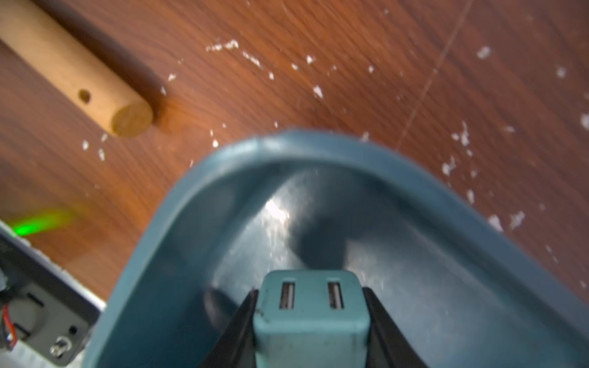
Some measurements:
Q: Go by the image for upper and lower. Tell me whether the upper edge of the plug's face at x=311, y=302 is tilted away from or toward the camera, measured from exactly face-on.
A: away
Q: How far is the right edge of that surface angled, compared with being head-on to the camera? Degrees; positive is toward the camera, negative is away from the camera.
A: -3
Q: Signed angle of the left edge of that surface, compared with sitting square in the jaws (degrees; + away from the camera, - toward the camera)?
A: -1
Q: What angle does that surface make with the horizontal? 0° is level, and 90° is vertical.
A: 80°
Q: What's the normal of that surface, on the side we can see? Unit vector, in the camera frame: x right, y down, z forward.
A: [0.00, -0.90, -0.43]
